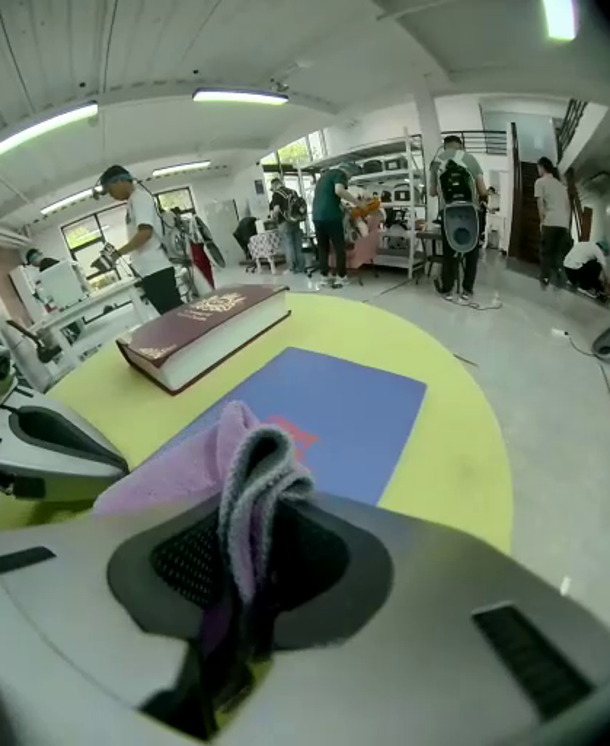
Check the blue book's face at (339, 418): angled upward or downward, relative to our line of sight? up
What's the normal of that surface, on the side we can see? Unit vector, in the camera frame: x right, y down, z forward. x=-0.07, y=-0.79, z=-0.60
